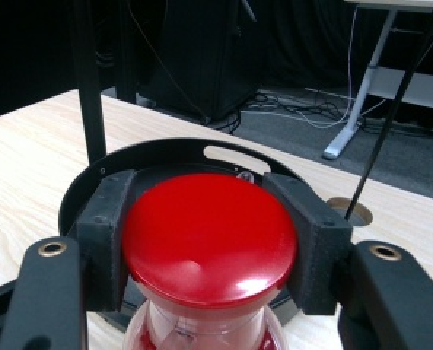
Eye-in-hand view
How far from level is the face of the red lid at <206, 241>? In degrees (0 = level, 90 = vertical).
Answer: 5°
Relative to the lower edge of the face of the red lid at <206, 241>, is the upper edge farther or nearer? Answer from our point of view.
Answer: farther
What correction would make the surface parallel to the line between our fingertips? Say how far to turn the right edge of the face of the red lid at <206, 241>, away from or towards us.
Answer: turn it 1° away from us
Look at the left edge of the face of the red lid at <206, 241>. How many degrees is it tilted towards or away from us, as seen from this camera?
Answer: 5° towards us
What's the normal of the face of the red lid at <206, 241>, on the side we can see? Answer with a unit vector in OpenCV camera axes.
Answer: x=0.08, y=-0.78, z=-0.62
